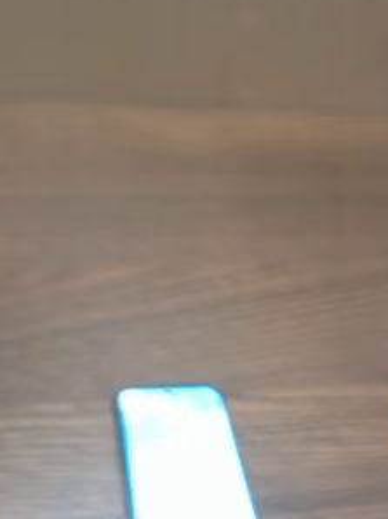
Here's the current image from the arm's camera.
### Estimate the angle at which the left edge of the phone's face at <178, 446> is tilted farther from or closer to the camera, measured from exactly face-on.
closer by 16 degrees

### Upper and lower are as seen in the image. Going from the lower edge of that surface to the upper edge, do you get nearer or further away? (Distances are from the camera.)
further away

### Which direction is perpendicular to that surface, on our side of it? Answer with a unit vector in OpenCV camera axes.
(0.27, -0.63, -0.73)

